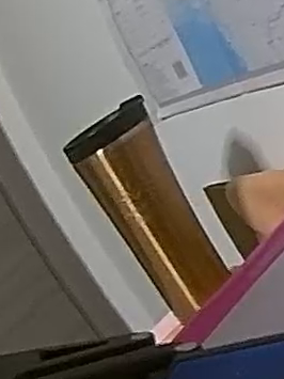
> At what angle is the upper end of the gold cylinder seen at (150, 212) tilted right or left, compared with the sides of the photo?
Left by 29 deg.
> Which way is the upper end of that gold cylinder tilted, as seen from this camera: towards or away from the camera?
Towards the camera.
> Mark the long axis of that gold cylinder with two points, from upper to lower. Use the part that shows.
(101, 115) and (205, 305)
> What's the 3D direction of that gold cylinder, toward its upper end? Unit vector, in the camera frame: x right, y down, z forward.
(-0.48, -0.84, -0.25)
